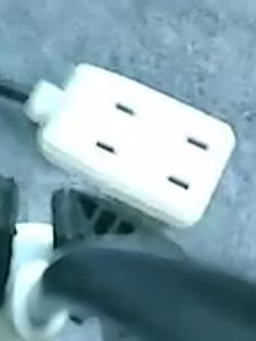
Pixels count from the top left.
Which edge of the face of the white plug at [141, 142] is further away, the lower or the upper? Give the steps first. Normal (right, down, forward): x=0.05, y=-0.19, z=-0.98
Result: Upper
